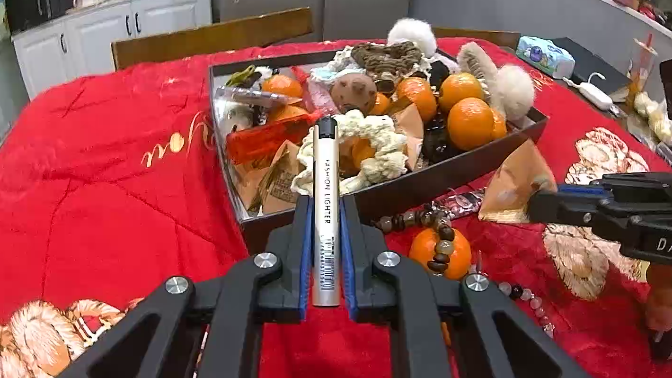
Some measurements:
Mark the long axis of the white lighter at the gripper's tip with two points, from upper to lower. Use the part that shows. 326,116 and 326,307
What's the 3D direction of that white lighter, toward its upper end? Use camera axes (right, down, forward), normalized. (-0.02, -0.95, 0.31)
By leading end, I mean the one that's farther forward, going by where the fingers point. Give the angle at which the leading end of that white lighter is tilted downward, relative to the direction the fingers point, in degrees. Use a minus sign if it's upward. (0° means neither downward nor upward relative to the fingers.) -45
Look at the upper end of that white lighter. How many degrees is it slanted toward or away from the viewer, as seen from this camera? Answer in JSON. {"direction": "away", "degrees": 15}
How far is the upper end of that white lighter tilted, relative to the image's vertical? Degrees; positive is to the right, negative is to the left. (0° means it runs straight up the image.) 0
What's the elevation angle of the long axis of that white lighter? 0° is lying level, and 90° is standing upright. 26°.
